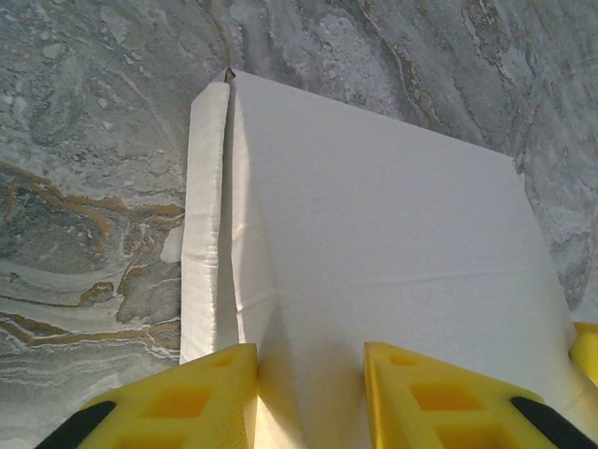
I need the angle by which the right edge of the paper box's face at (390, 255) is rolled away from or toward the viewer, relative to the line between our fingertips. 36° away from the viewer
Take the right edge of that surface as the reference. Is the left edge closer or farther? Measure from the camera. closer
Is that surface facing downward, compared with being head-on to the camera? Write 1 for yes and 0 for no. 0
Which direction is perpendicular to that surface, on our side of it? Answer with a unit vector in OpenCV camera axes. [0.56, -0.32, -0.77]
